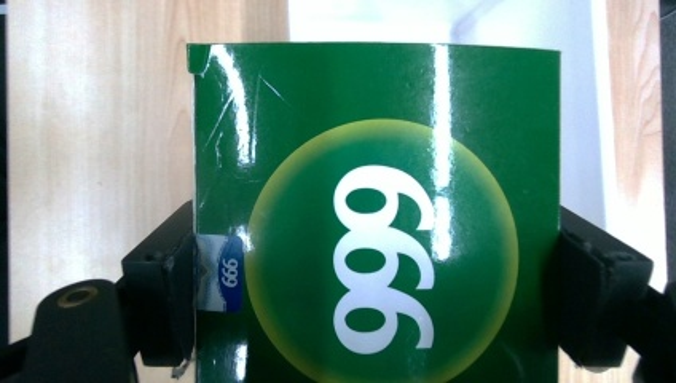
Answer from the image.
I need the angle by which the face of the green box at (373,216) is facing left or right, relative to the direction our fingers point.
0°
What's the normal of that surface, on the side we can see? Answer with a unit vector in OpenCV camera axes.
(0.01, 0.04, -1.00)
